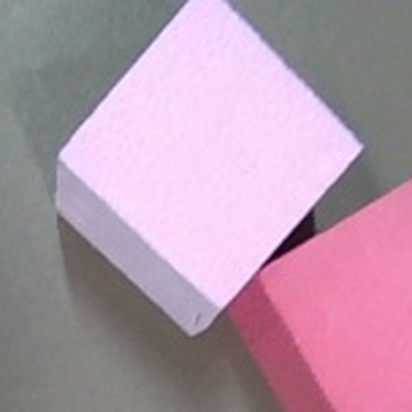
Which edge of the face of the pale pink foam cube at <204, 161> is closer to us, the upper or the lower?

Lower.

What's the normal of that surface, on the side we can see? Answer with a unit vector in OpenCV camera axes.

[0.13, -0.23, -0.97]

